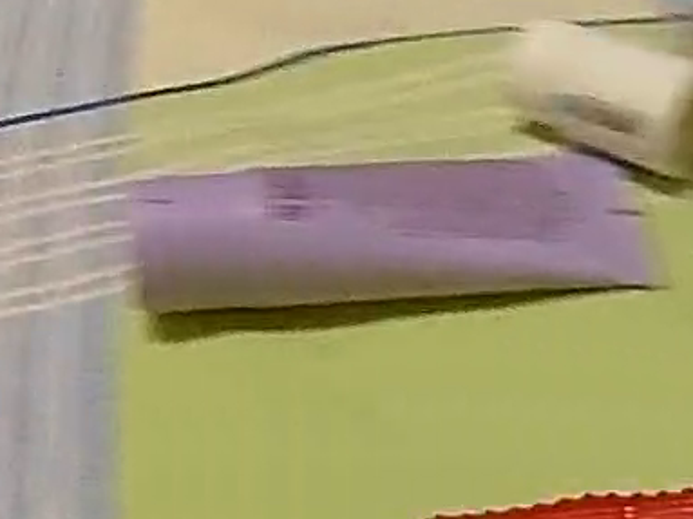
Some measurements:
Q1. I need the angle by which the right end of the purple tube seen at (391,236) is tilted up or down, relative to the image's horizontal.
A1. 4° up.

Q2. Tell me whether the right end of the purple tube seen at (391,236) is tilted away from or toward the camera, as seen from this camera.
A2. Away.

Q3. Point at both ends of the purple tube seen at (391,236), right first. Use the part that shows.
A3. (652,221) and (130,255)

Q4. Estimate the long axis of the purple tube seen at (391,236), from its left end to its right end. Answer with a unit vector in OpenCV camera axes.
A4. x=0.99, y=-0.06, z=0.11

